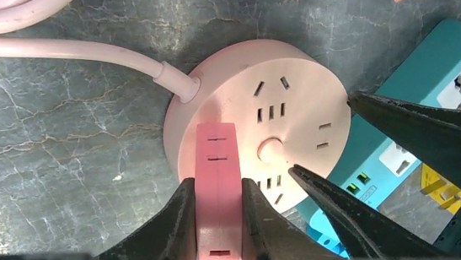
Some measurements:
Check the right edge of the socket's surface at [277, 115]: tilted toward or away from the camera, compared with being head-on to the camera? Away.
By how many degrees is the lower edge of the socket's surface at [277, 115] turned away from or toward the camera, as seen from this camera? Away by 30°.
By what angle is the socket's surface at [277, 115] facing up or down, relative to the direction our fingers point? Up by 19°.
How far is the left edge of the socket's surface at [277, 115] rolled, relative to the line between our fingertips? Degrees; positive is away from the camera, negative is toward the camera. -21
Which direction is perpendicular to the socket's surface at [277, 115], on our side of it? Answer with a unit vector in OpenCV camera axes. [0.37, 0.47, -0.80]
